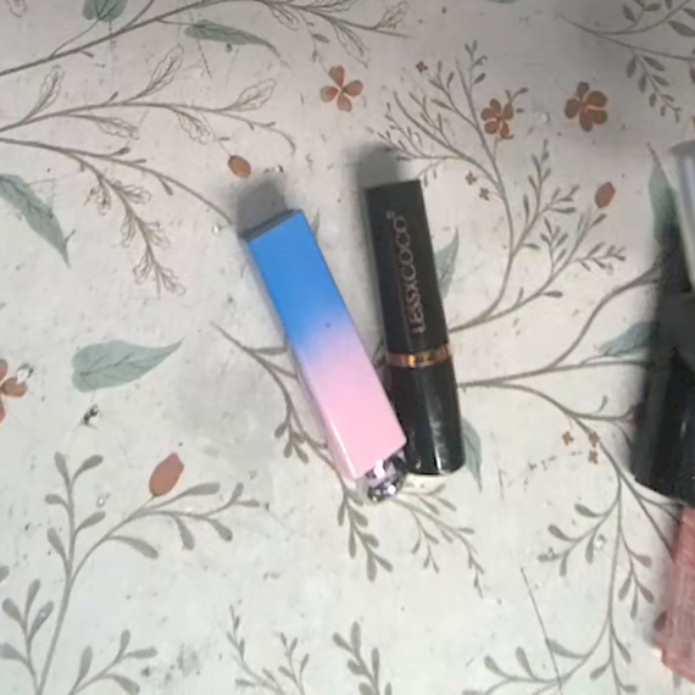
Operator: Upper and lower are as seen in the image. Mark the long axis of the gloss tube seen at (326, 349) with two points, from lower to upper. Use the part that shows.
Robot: (387, 497) and (271, 218)
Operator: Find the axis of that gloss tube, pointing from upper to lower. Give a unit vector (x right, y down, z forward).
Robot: x=0.41, y=0.87, z=0.26
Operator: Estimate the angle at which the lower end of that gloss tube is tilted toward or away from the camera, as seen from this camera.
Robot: 15° away from the camera
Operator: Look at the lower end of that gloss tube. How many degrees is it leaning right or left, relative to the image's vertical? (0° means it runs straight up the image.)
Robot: 23° right
